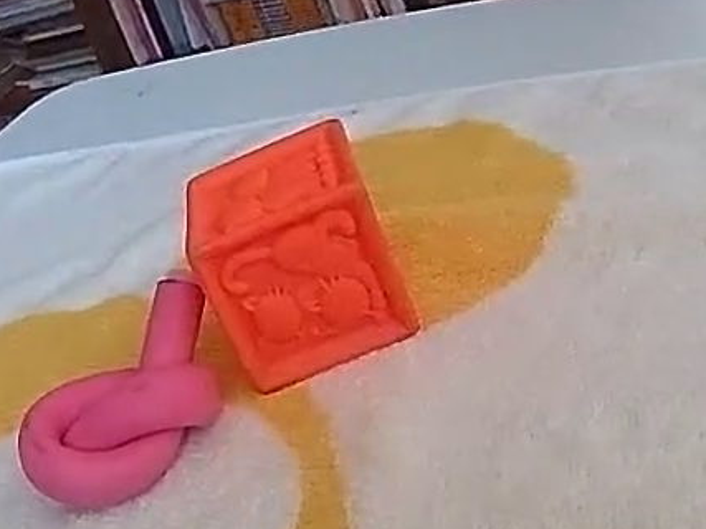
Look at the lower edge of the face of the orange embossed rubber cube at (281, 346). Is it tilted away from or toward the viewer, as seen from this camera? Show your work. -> Normal (right, down, forward): [0.10, 0.44, -0.89]
Result: away
